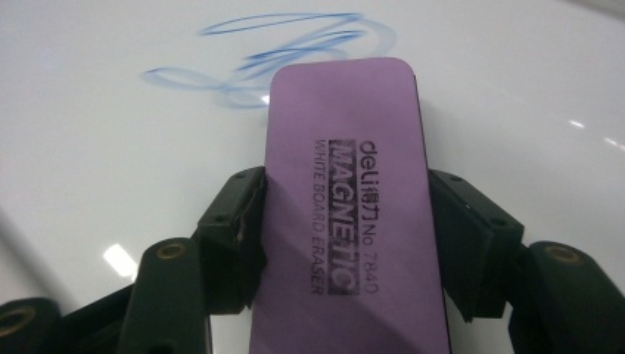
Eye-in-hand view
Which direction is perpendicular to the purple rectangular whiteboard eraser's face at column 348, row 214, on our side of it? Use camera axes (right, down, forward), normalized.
x=-0.12, y=-0.31, z=-0.94
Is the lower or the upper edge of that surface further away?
upper
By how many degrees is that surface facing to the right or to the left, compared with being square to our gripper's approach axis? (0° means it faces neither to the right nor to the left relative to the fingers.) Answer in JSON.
{"direction": "left", "degrees": 9}
